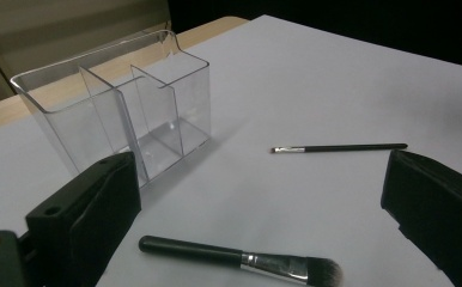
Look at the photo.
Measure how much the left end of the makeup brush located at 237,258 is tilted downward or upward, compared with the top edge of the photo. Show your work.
Ends: left 139,242; right 341,275
Result: Upward by 9°

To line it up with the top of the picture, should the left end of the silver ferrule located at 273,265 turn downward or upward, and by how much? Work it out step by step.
Ends: left 241,260; right 307,270
Result: Turn it downward by 9°

